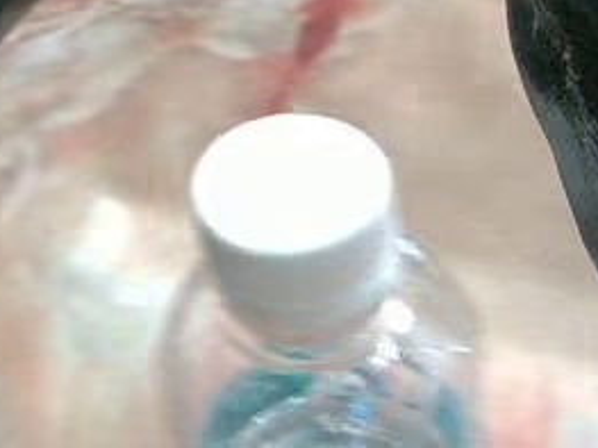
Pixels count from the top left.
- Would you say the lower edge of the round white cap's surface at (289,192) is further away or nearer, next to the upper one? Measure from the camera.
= nearer
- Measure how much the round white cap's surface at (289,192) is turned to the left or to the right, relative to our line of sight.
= left by 9°
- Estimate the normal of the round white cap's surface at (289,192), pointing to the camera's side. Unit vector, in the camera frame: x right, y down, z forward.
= x=-0.11, y=-0.67, z=-0.73
